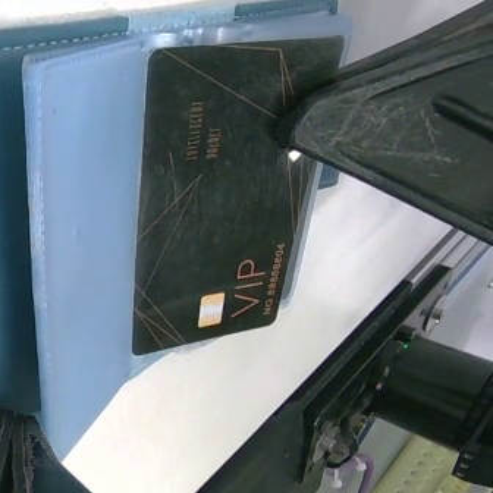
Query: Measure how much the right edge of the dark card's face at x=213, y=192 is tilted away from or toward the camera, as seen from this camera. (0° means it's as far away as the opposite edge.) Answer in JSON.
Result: {"direction": "away", "degrees": 48}
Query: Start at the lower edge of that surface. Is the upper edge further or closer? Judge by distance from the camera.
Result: Closer.
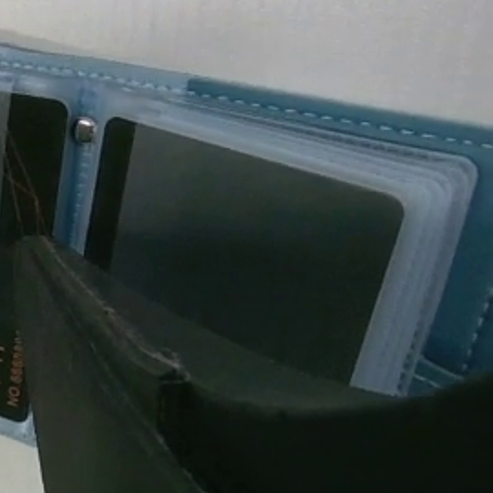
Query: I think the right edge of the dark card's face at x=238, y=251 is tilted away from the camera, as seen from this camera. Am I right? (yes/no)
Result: No.
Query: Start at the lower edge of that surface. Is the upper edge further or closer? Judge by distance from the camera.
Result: Closer.
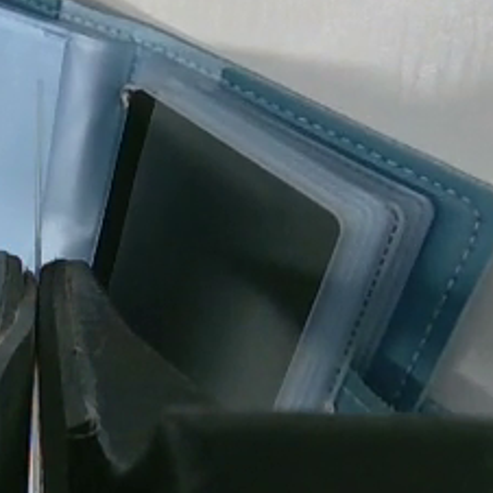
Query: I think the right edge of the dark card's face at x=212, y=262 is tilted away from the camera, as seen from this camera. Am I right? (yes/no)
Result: No.
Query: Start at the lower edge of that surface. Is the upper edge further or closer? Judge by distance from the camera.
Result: Closer.
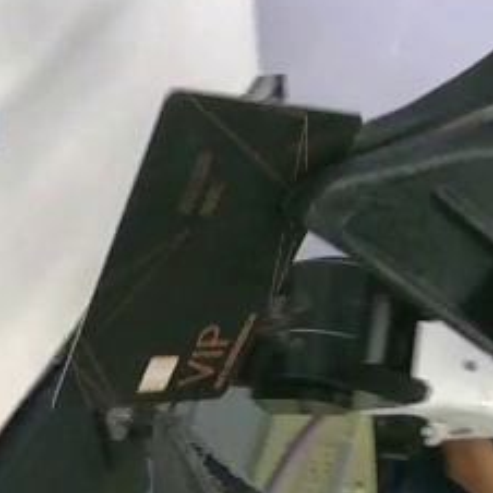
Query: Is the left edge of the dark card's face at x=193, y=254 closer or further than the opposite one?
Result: Closer.
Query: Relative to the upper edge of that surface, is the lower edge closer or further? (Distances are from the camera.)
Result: Further.
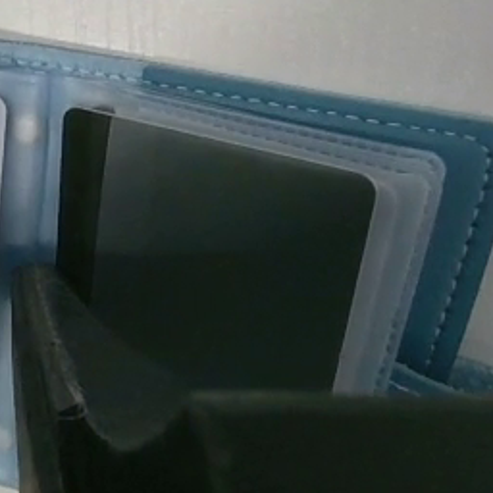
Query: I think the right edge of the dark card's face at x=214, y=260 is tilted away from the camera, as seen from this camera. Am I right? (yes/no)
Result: No.
